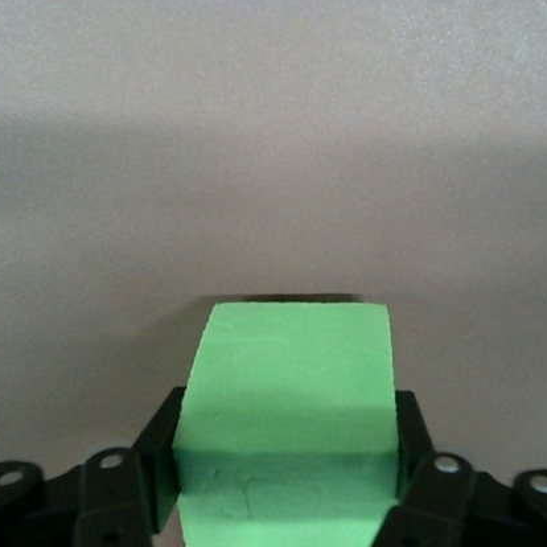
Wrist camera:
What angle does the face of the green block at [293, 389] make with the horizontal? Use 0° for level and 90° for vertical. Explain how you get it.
Normal (right, down, forward): [-0.05, -0.78, -0.63]
Up: [0.01, 0.33, -0.95]
Result: 70°
